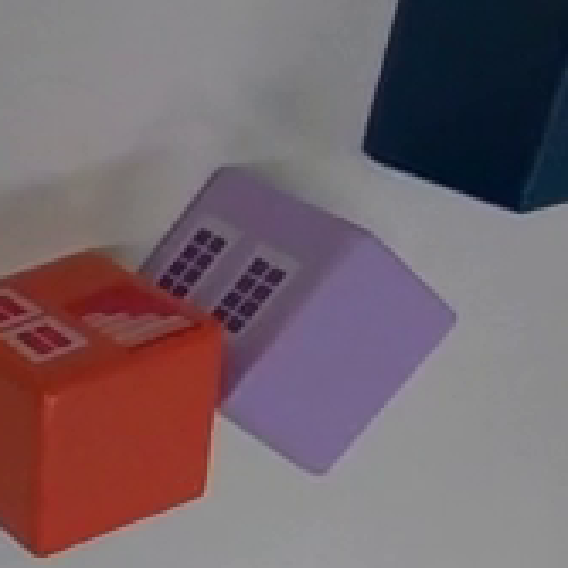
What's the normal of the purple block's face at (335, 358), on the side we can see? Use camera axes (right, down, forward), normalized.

x=0.66, y=0.38, z=-0.65

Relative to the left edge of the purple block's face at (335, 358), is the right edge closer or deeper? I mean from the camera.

Deeper

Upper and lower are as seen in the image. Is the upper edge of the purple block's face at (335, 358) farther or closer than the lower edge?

Closer

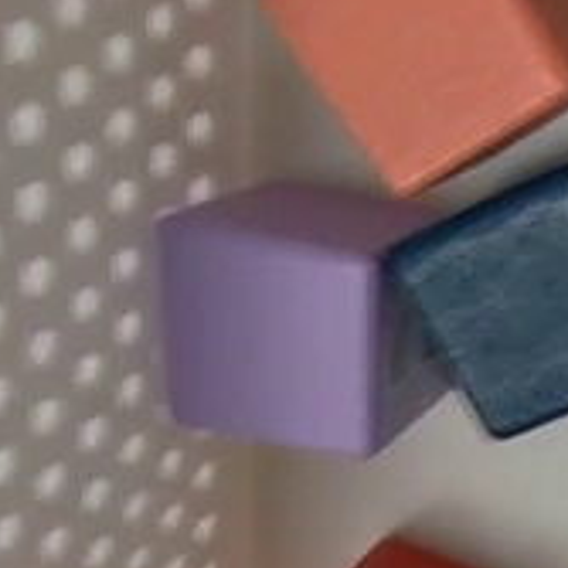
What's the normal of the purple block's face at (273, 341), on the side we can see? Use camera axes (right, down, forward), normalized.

x=-0.51, y=0.27, z=-0.82

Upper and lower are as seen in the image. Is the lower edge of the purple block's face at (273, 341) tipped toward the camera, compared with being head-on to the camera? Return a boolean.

False

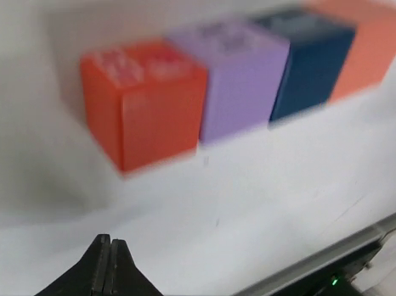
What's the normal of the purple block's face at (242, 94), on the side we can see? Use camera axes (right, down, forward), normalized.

x=0.56, y=0.54, z=-0.62

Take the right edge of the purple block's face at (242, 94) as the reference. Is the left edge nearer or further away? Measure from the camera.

Nearer

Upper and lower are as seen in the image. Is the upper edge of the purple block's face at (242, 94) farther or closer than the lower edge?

Closer

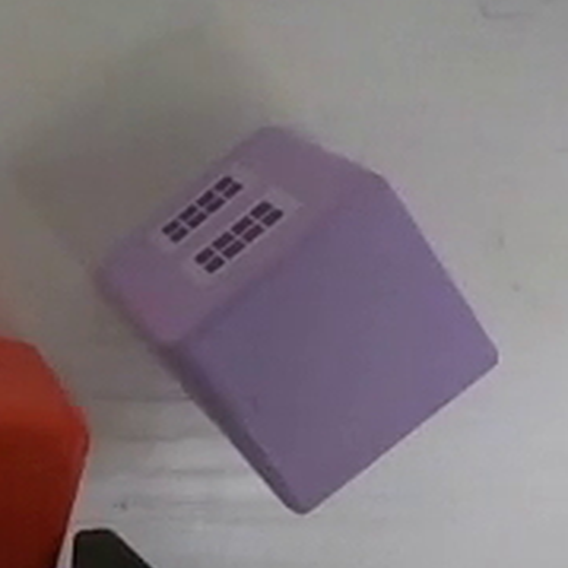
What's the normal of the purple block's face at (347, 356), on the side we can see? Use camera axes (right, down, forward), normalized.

x=0.39, y=0.29, z=-0.87

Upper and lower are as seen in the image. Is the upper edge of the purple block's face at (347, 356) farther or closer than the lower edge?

Closer

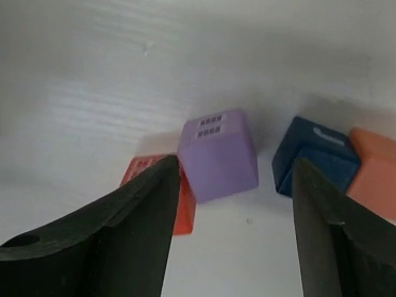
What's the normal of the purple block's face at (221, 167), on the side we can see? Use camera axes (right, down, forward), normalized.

x=-0.10, y=0.44, z=-0.89

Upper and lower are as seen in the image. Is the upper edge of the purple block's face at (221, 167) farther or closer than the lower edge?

Closer

